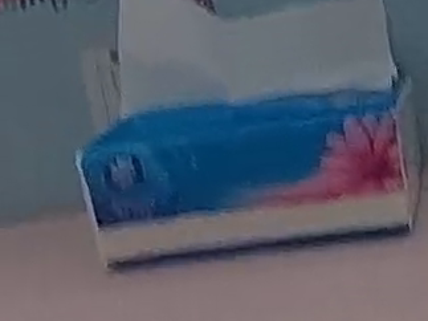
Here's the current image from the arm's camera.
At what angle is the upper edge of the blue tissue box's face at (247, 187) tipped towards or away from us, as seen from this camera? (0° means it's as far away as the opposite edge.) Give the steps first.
Normal (right, down, forward): x=-0.22, y=0.28, z=-0.93
Result: towards us by 18 deg

